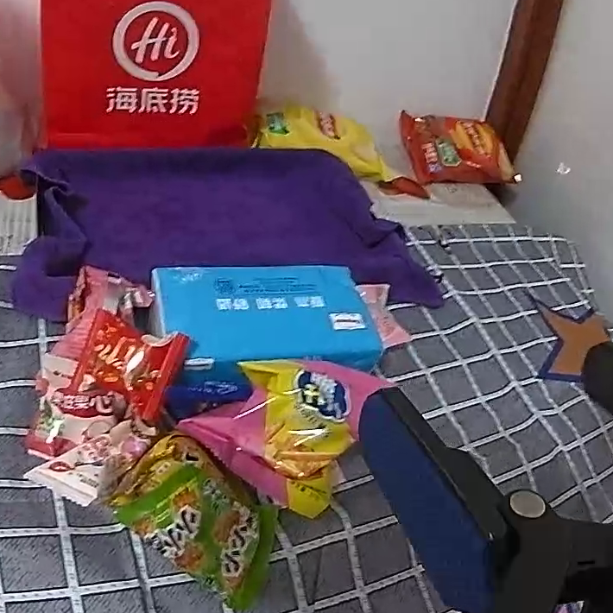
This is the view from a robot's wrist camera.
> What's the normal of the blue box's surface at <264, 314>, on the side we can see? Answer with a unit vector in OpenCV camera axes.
(0.30, -0.64, -0.71)
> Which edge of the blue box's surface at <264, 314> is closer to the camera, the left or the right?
The left edge.
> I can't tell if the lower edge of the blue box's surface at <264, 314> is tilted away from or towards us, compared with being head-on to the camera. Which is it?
Towards us.
